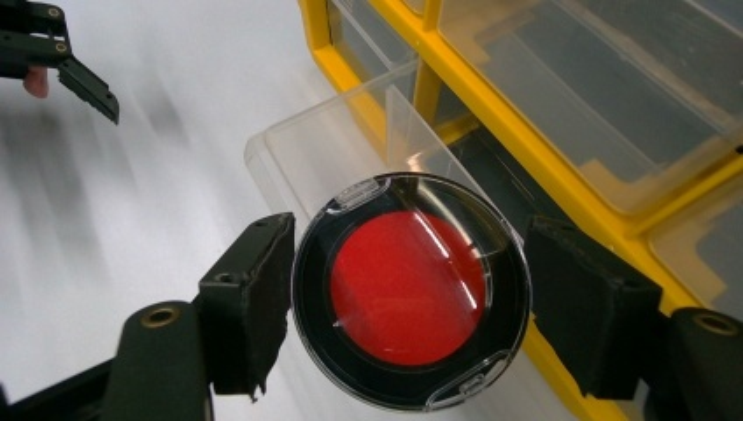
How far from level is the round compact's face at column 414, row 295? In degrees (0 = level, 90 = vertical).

6 degrees

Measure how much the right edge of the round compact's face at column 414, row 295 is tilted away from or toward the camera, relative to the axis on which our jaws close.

toward by 2 degrees

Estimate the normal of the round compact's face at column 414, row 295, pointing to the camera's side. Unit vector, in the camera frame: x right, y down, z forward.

(-0.02, -0.34, -0.94)

